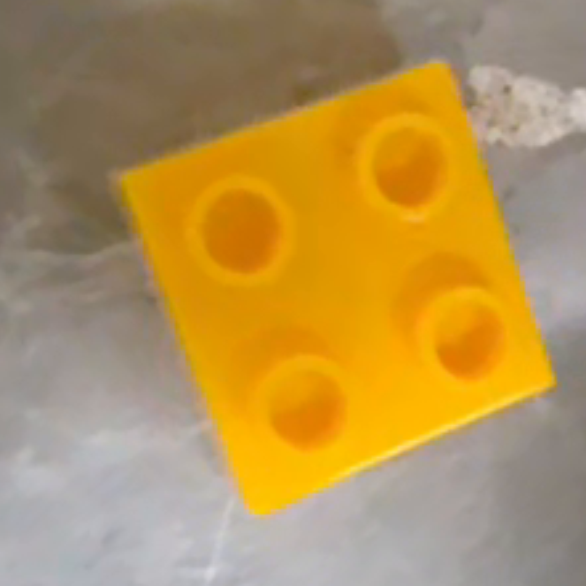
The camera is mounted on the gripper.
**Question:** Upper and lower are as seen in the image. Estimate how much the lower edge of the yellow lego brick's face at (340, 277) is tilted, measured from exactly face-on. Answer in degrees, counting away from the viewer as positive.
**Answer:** 3

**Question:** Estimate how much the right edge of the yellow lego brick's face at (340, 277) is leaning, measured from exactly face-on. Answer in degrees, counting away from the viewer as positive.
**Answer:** 6

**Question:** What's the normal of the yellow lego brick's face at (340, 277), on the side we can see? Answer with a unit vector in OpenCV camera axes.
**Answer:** [0.09, 0.06, -0.99]

